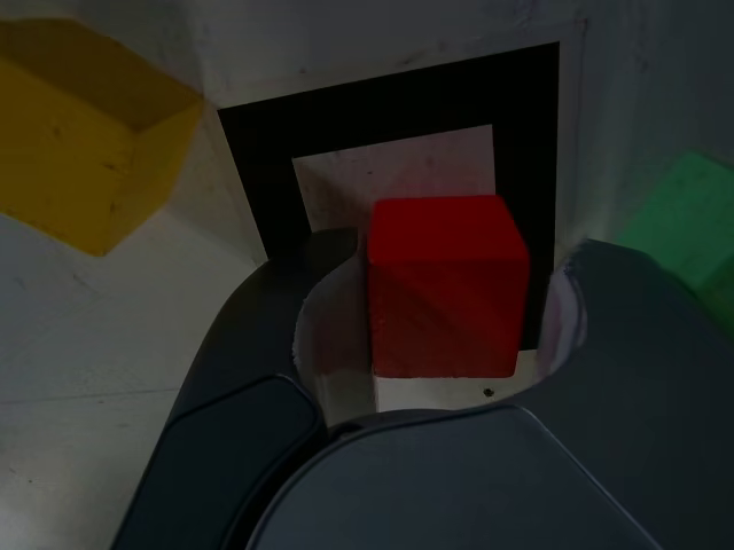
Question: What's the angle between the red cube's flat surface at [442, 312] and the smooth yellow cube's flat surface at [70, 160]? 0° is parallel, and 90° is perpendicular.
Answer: 6°

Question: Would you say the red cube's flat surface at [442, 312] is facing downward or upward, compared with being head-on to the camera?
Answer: Down

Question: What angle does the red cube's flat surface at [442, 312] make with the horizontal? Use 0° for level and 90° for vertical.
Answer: 7°

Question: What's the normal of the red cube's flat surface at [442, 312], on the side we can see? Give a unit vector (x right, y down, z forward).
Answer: x=-0.05, y=0.42, z=-0.90

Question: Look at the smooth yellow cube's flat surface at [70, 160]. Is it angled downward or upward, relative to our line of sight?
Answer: Down

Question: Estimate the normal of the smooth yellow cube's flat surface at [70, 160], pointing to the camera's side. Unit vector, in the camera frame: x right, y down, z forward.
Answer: x=-0.02, y=0.51, z=-0.86

